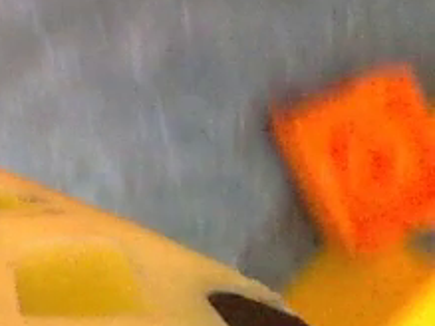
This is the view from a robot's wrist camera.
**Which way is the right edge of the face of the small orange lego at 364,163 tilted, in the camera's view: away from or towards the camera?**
Away from the camera.

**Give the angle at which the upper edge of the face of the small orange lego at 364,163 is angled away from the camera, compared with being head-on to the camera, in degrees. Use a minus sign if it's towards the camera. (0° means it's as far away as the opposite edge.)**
-4

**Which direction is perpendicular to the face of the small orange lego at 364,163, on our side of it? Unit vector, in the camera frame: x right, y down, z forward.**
[0.45, 0.08, -0.89]

